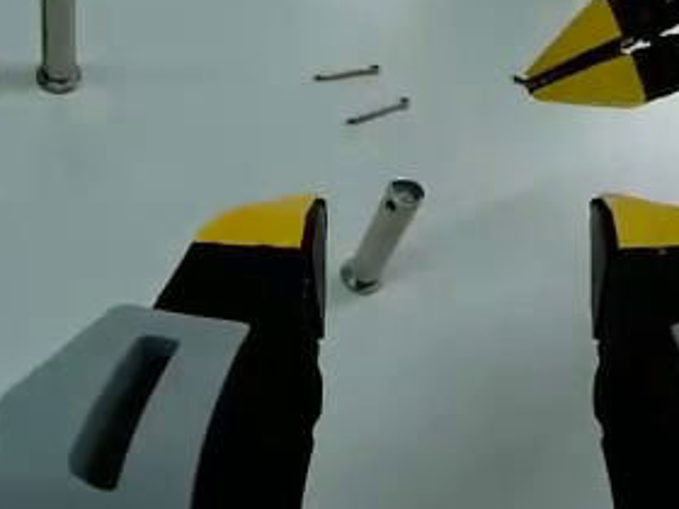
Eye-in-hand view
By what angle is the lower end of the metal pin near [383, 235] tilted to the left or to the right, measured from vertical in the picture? 28° left
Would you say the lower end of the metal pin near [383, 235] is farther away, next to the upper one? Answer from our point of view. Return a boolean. true
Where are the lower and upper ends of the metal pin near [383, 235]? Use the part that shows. [352, 290] and [412, 180]
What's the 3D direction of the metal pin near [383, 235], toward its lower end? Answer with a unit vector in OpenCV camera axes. (-0.26, 0.56, 0.79)
